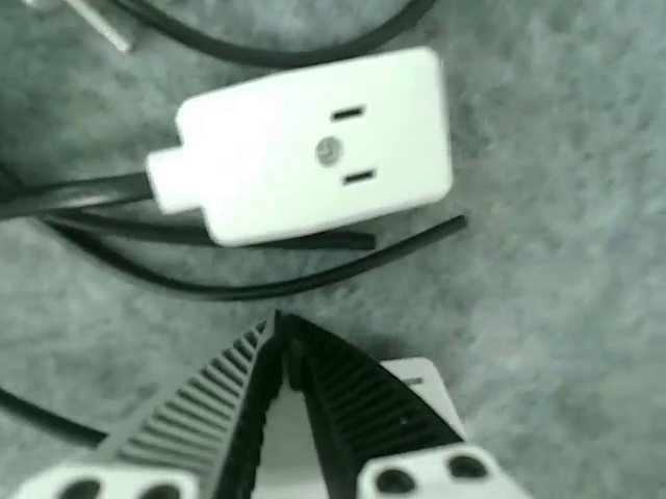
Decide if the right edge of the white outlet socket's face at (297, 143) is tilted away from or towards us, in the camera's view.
Away
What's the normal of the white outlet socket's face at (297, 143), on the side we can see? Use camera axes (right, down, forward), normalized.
(0.21, 0.25, -0.94)
